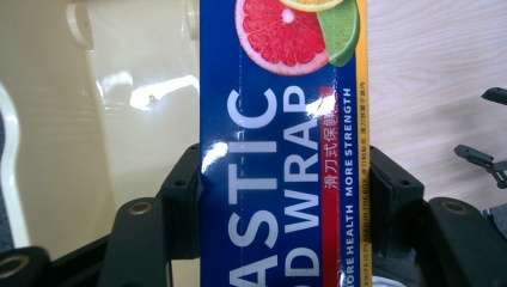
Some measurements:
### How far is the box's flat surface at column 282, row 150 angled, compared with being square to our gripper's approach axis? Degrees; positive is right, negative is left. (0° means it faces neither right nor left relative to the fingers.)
0

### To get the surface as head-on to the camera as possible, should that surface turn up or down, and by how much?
Turn it down by 2 degrees.

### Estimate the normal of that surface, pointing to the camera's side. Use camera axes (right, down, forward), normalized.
[-0.01, -0.06, -1.00]

